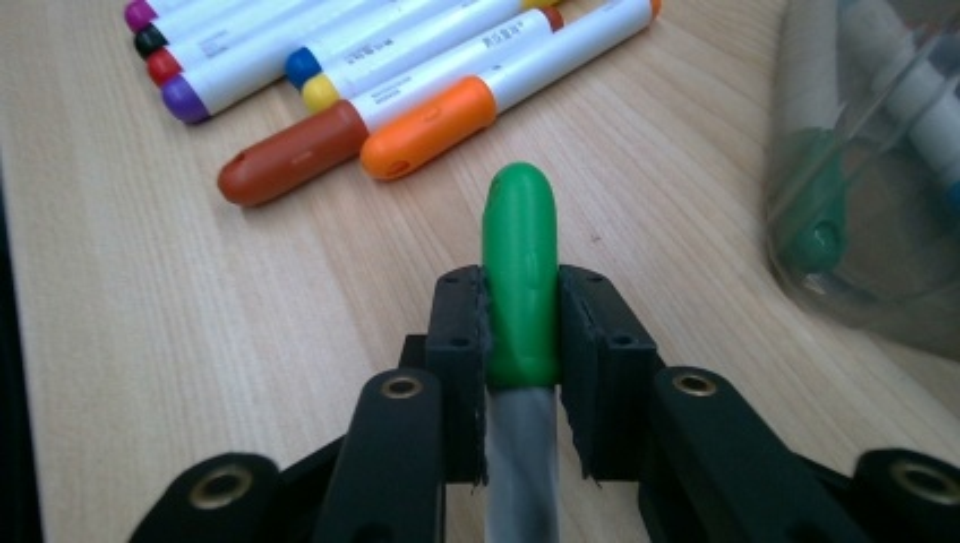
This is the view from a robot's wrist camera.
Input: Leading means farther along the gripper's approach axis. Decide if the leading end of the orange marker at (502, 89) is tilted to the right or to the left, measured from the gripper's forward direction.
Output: to the right
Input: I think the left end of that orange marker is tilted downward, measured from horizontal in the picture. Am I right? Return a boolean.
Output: true
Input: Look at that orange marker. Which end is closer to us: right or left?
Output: the left end
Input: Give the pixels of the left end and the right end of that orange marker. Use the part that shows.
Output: (364, 167) and (660, 2)
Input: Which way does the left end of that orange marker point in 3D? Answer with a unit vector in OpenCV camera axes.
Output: x=-0.77, y=0.55, z=-0.34
